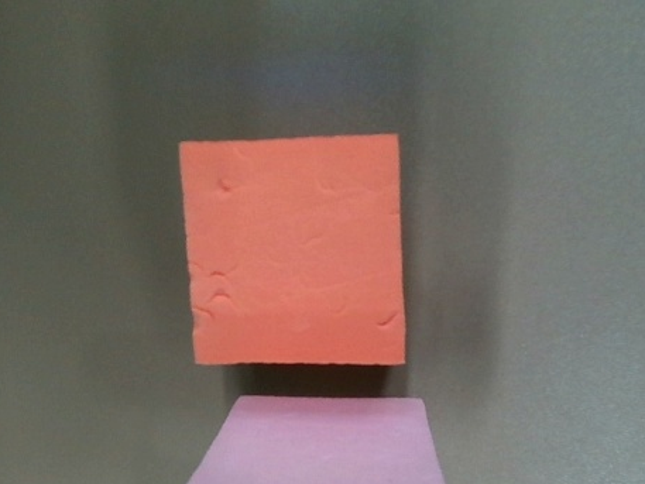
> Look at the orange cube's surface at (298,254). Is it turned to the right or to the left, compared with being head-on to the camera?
left
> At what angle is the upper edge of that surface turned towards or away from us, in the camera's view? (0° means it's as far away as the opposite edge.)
0 degrees
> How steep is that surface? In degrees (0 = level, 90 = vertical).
3 degrees
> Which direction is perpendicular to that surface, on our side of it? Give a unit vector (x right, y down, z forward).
[-0.22, -0.02, -0.98]
